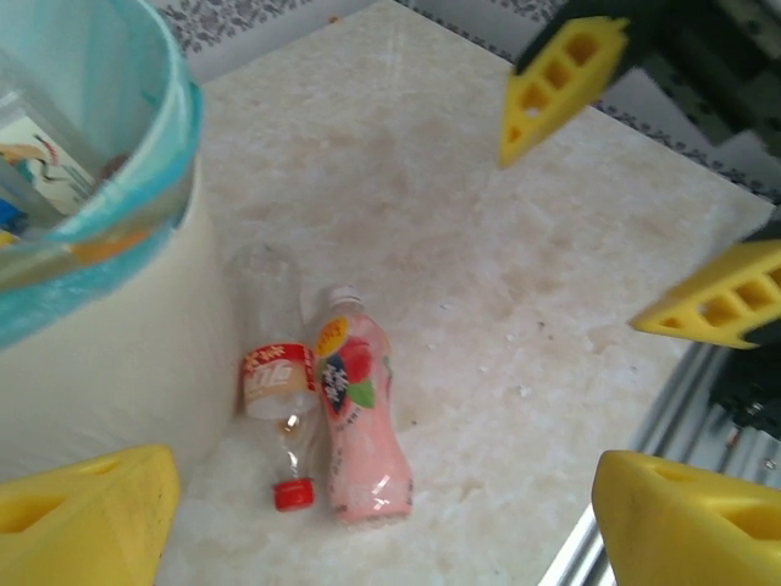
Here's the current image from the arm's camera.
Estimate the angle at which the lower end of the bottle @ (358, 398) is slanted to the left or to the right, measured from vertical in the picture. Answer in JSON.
{"direction": "right", "degrees": 7}
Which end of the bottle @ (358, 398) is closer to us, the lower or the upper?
Lower.
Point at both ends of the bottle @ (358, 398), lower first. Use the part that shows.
(372, 521) and (346, 286)
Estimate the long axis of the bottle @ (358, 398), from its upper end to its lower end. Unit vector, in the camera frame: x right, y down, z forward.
(0.14, 0.84, -0.52)
